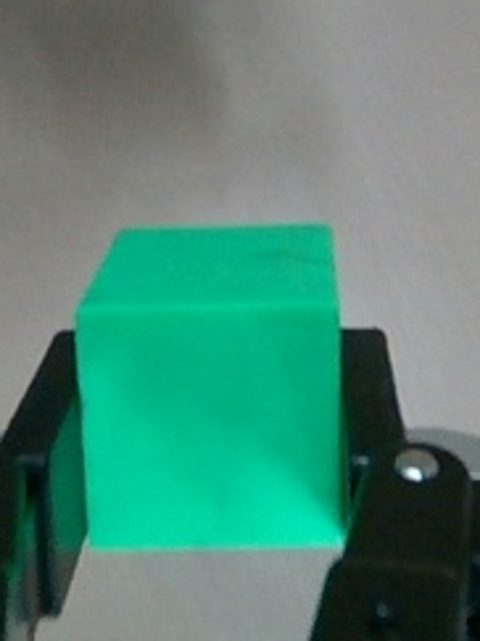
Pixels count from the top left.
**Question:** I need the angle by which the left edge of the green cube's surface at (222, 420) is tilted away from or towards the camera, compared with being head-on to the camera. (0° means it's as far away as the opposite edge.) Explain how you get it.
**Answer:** Normal (right, down, forward): [-0.02, 0.28, -0.96]
Result: 2° away from the camera.

